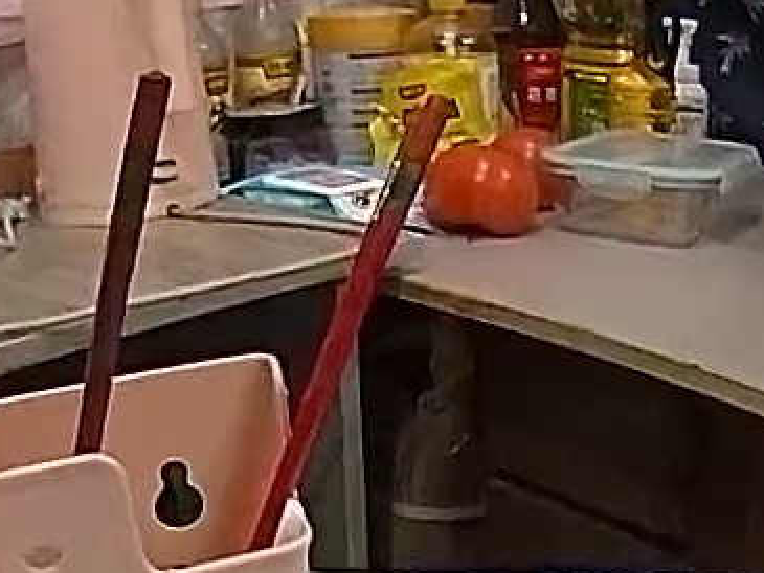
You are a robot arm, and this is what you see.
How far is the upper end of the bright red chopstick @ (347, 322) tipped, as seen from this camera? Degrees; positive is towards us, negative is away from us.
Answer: 0
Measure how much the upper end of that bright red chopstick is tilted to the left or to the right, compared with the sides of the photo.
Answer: Right by 22 deg.
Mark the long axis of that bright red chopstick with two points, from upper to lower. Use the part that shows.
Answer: (439, 96) and (259, 552)
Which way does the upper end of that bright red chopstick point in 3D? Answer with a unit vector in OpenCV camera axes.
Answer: (0.36, -0.93, 0.04)
